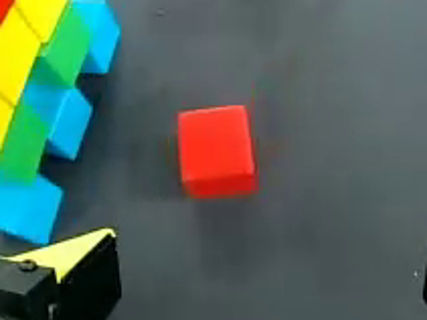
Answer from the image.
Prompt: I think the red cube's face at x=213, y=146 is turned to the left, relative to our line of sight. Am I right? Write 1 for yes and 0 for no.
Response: 1

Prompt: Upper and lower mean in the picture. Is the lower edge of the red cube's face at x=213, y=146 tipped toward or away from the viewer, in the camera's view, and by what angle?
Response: 21° toward

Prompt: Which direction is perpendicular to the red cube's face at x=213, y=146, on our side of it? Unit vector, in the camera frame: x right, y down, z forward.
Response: x=-0.14, y=-0.33, z=-0.93

